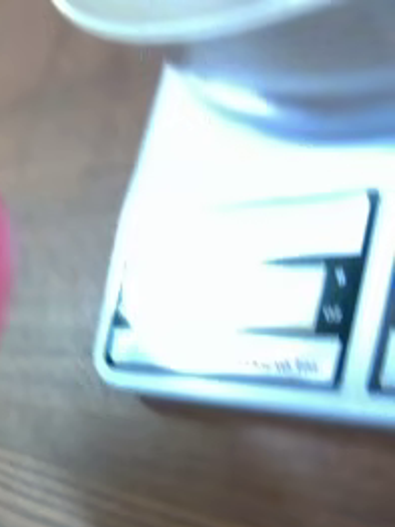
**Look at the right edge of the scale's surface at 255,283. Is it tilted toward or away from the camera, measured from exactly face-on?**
Toward the camera.

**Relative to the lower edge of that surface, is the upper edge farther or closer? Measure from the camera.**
Farther.

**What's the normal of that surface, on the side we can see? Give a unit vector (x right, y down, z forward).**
x=-0.46, y=-0.29, z=-0.84

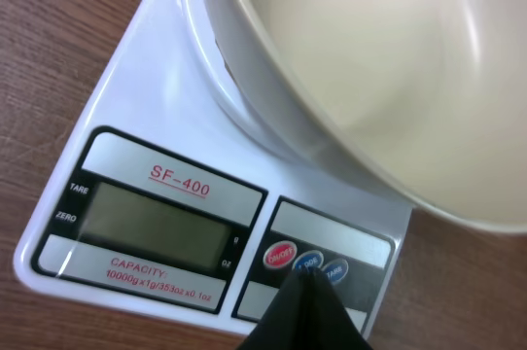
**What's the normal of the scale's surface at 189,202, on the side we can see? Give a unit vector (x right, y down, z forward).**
x=0.24, y=0.02, z=-0.97

